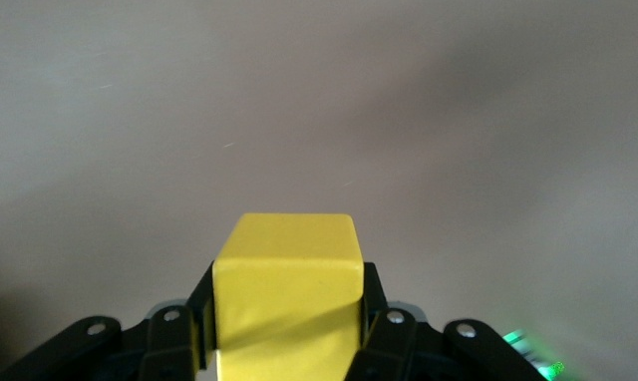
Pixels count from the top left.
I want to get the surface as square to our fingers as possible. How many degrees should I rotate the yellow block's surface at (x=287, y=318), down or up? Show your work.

Normal (right, down, forward): (0.03, 0.22, -0.97)
Fingers: (0.00, -0.24, 0.97)
Result: Turn it 1 degree down.

